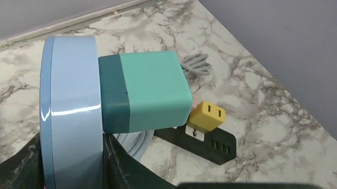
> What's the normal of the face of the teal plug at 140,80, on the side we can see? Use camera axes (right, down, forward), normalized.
[0.21, -0.64, -0.74]
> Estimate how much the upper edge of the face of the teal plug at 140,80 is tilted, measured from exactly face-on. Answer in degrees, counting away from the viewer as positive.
43
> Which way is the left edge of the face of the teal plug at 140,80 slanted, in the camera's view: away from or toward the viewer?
Toward the viewer.
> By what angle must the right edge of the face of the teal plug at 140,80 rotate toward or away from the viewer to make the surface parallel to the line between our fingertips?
Turn it away from the viewer by 2 deg.
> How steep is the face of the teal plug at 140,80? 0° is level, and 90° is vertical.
19 deg.
